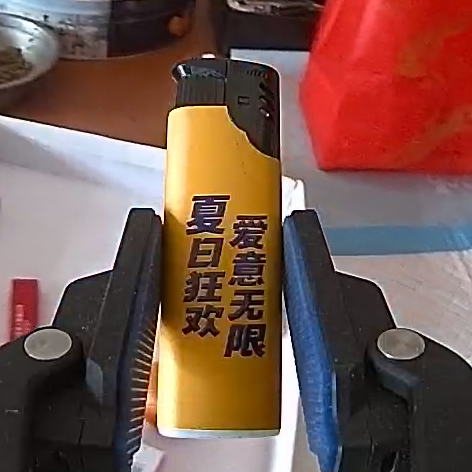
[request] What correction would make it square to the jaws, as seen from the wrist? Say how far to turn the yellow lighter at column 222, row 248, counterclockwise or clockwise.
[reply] 0°
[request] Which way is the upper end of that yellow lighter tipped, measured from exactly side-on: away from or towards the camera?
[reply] away from the camera
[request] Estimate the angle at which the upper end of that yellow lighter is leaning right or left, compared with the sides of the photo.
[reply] 0°
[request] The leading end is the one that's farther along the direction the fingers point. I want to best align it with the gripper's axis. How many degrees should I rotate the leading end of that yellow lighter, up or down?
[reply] turn it down by 48°
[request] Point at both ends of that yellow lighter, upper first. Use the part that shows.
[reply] column 222, row 57 and column 223, row 437
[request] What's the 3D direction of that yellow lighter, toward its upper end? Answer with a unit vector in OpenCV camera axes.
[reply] x=-0.01, y=-0.98, z=0.21
